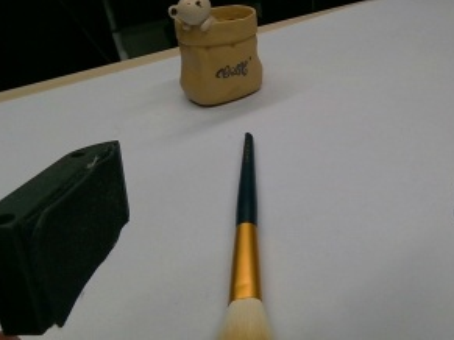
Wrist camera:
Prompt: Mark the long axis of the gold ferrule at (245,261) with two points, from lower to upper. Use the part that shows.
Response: (245,301) and (246,223)

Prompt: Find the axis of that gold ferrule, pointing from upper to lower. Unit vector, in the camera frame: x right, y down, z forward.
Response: x=-0.05, y=0.65, z=-0.76

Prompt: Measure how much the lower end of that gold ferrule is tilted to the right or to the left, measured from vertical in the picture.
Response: 0°

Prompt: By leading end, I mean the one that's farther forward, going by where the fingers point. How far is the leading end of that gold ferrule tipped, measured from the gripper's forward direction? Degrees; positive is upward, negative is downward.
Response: 20

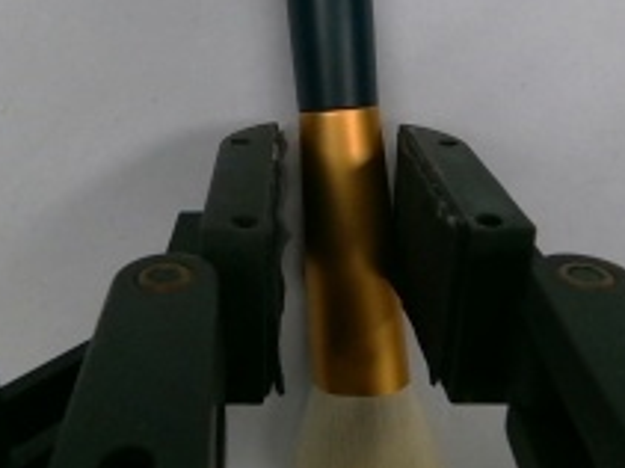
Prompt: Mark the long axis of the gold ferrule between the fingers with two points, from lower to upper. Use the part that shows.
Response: (363,395) and (335,110)

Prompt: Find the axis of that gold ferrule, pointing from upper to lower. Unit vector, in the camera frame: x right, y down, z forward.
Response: x=0.10, y=0.97, z=0.20

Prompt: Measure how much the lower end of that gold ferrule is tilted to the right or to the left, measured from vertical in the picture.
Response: 6° to the right

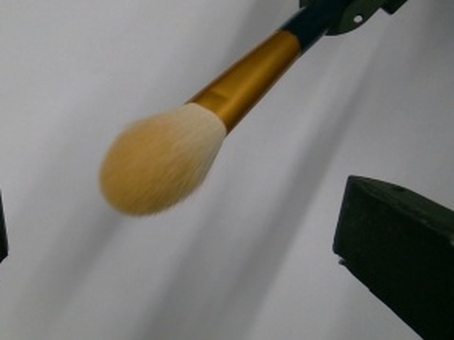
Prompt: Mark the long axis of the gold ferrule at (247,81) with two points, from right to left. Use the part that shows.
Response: (294,36) and (206,120)

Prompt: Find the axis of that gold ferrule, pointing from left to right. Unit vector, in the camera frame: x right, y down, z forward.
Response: x=0.62, y=-0.66, z=0.42

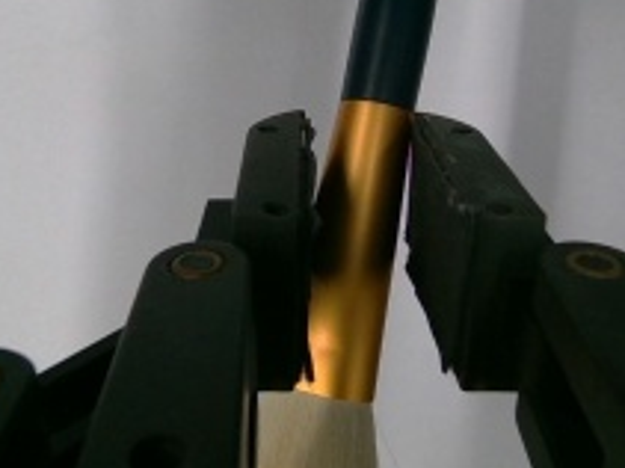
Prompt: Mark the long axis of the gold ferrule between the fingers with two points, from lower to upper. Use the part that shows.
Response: (337,397) and (373,102)

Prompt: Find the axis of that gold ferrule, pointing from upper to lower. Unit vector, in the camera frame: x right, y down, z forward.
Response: x=-0.12, y=0.99, z=0.06

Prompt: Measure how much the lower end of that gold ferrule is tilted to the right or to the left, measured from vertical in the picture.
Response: 7° to the left

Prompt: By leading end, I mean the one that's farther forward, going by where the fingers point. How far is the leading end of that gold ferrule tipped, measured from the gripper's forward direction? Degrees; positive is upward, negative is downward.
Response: 70

